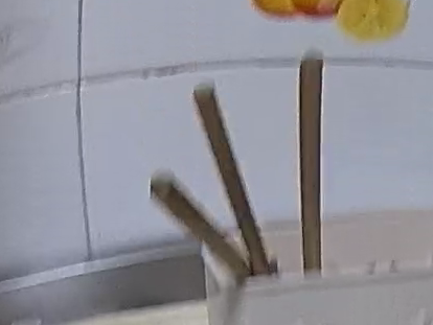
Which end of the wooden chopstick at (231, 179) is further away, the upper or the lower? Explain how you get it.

Ends: upper (201, 84); lower (264, 273)
Axis, lower to upper (right, down, forward): [-0.28, -0.76, -0.58]
Result: Lower.

